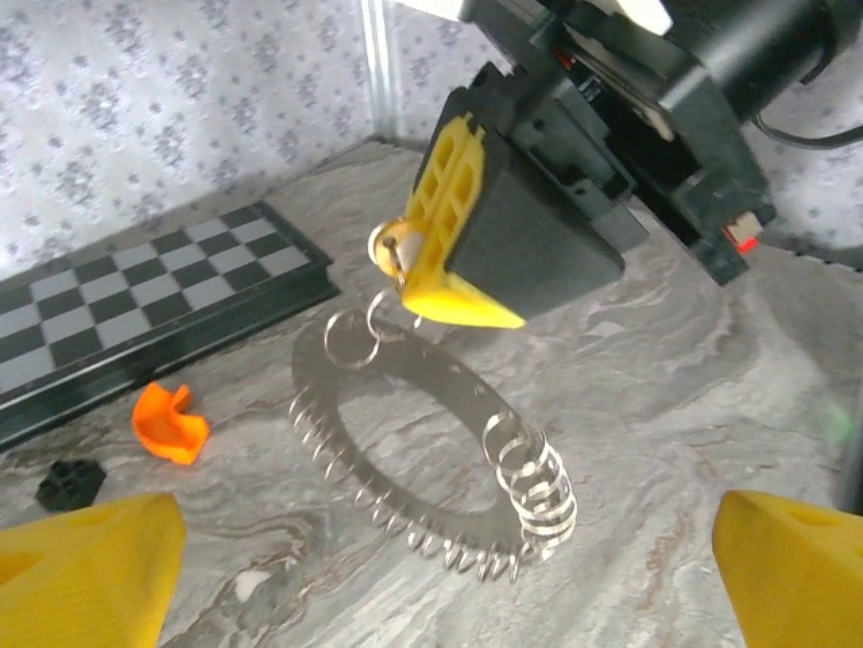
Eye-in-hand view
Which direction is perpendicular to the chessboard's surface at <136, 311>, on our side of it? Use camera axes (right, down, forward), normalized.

[-0.05, -0.75, -0.66]

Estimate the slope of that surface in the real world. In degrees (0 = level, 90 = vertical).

0 degrees

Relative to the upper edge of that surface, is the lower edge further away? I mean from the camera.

No

